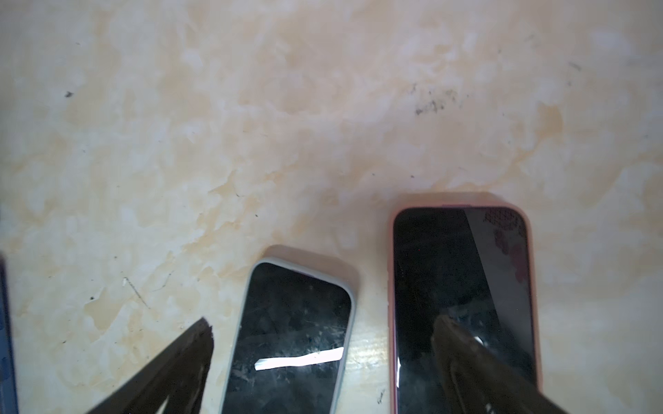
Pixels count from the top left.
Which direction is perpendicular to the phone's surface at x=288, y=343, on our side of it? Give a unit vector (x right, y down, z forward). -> (-0.18, -0.02, -0.98)
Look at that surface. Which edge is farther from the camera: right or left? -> Left.
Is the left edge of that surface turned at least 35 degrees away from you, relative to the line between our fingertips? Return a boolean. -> False
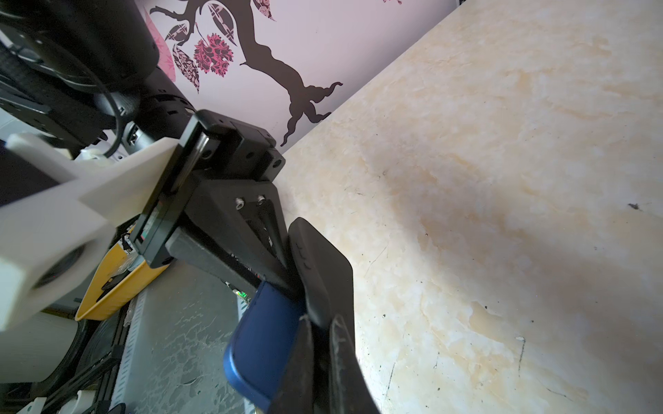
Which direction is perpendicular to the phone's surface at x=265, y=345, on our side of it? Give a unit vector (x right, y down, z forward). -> (0.64, -0.68, -0.36)
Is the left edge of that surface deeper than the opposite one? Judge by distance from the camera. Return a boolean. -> False
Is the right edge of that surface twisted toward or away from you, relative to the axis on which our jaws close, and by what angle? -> Away by 38 degrees.
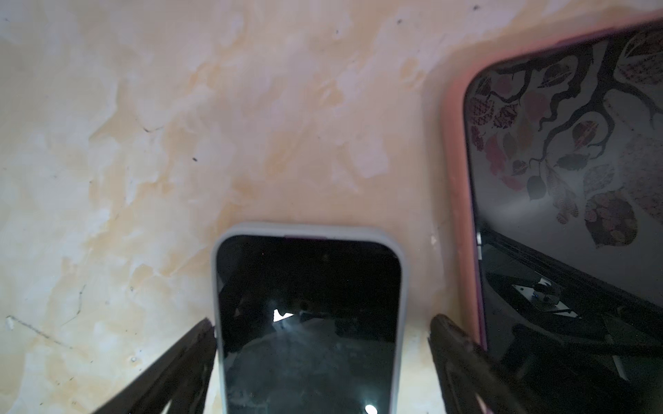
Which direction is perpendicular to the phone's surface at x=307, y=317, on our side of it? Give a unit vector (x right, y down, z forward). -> (-0.03, 0.26, -0.97)
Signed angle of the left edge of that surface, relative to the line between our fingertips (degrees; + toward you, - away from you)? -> -5
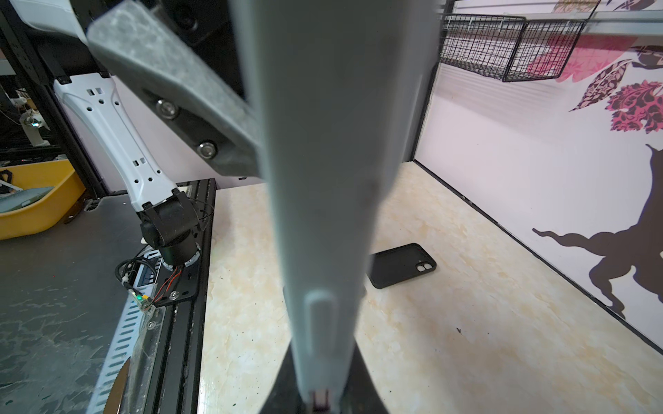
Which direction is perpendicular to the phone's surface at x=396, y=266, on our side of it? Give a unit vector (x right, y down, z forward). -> (0.06, -0.79, -0.62)
